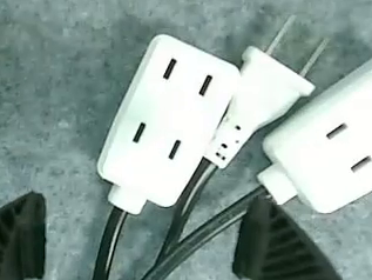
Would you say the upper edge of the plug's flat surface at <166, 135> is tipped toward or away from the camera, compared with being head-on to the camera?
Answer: Toward
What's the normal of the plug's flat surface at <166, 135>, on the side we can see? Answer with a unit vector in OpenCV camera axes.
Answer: [0.03, 0.17, -0.99]
